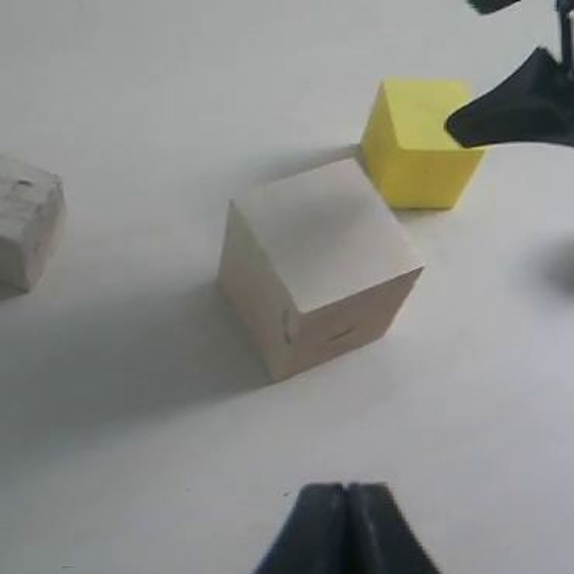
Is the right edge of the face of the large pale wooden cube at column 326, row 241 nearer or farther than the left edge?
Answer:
farther
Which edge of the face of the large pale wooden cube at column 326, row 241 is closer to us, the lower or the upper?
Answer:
lower
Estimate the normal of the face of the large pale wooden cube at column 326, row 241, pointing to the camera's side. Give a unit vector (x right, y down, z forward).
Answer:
[0.16, -0.53, -0.83]
